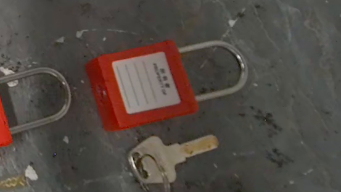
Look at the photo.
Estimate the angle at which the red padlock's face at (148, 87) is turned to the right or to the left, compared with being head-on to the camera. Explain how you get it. Normal (right, down, forward): (0.50, -0.16, -0.85)
Result: 28 degrees right.
